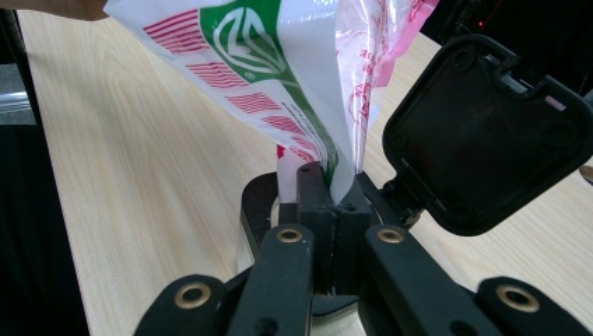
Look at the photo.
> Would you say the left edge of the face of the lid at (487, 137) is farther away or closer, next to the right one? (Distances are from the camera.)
farther away
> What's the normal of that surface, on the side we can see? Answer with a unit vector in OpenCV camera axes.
(-0.84, 0.05, -0.54)
